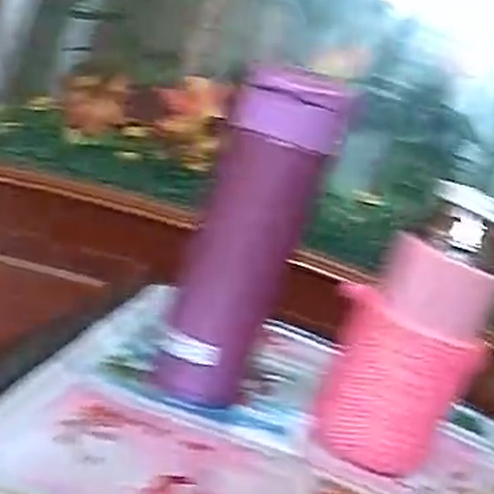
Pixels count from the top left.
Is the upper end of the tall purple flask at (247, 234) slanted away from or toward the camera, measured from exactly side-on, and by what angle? 8 deg toward
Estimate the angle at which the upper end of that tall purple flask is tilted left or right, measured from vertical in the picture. 20 deg right
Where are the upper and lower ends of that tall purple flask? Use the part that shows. (308, 70) and (188, 403)
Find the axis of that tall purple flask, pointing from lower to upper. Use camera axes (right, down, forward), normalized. [0.32, -0.94, -0.14]
